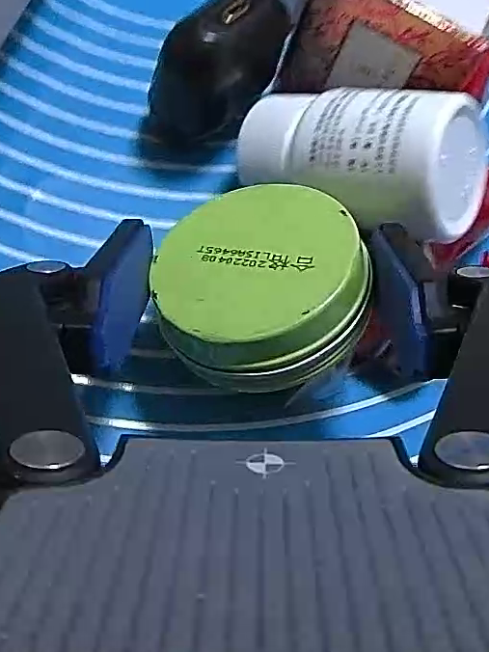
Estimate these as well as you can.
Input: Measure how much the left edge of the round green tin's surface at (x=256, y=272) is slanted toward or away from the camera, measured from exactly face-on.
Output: away by 15°
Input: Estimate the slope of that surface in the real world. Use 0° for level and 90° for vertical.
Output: 28°
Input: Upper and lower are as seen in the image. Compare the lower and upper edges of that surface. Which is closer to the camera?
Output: lower
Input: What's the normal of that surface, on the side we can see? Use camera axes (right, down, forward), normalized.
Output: [-0.22, -0.55, -0.80]
